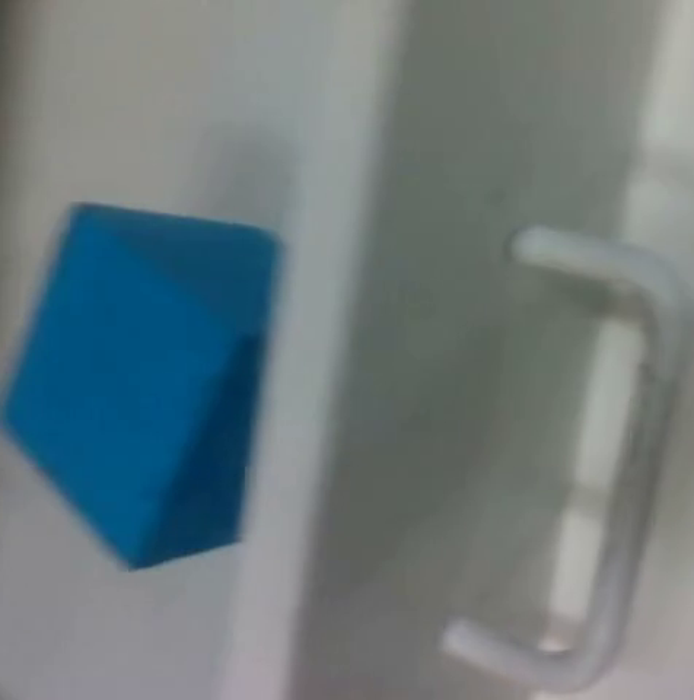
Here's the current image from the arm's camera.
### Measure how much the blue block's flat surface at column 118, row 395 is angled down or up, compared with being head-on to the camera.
0 degrees

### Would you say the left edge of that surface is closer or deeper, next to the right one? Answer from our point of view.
deeper

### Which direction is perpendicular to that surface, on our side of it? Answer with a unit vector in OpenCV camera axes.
(-0.67, -0.03, -0.74)

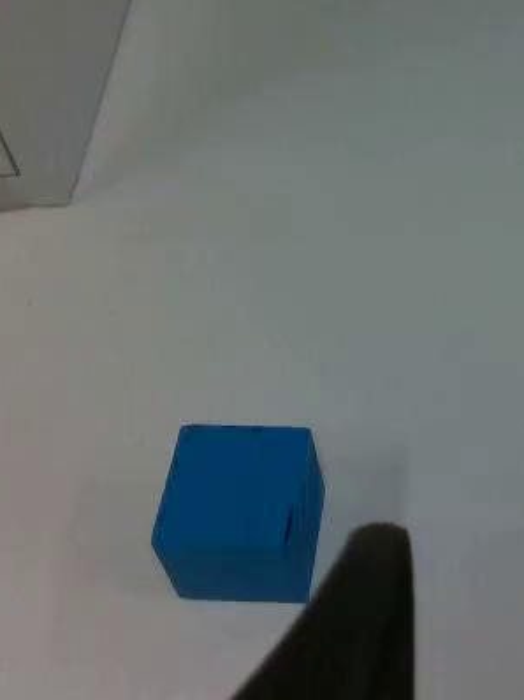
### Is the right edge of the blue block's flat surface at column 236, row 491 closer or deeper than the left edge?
closer

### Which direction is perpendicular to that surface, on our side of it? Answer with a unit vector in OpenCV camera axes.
(-0.15, -0.63, -0.76)

